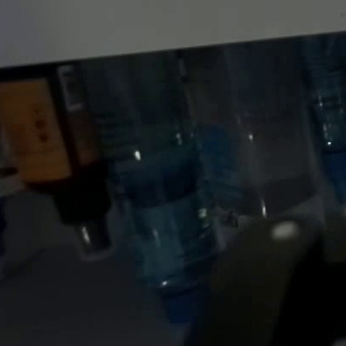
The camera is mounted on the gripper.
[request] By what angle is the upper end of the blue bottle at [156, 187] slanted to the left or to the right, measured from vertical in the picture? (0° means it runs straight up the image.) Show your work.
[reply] Ends: upper [120, 55]; lower [193, 320]
Result: 15° to the left
